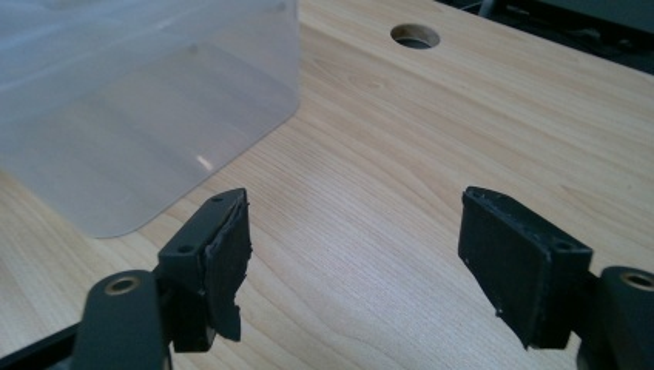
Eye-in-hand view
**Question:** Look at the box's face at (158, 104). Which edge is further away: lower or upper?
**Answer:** Lower

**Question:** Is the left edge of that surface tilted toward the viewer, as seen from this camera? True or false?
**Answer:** True

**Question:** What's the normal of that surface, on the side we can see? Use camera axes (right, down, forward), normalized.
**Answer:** (0.76, 0.51, -0.41)

